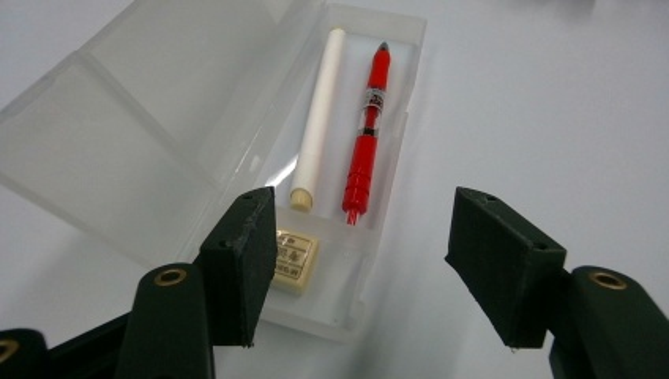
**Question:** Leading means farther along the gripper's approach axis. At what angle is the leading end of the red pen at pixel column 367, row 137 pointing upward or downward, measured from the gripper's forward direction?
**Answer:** Upward by 37°.

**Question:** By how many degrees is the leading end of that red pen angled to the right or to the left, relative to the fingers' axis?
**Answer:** To the right by 14°.

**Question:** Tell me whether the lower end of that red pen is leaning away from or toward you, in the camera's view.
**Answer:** Toward me.

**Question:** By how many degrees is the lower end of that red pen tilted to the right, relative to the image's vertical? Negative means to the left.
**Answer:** -11

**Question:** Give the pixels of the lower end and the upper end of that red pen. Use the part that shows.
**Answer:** column 350, row 224 and column 385, row 43

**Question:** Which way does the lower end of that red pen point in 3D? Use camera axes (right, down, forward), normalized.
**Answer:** (-0.19, 0.80, -0.57)

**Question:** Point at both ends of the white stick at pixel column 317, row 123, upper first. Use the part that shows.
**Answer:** column 337, row 28 and column 298, row 210

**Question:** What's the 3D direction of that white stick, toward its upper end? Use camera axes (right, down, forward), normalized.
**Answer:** (0.12, -0.82, 0.56)

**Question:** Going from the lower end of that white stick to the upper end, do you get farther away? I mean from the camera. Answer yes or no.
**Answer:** Yes.

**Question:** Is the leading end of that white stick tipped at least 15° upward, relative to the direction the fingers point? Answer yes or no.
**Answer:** Yes.

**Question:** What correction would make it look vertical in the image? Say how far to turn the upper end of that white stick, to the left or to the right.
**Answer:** Turn it to the left by 12°.

